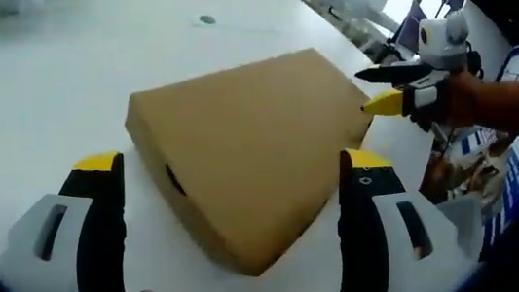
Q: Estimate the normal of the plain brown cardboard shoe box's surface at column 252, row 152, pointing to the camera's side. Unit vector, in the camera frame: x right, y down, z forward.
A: [0.42, -0.47, -0.77]
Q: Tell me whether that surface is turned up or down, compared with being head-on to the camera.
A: up
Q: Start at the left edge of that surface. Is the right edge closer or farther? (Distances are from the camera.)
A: farther
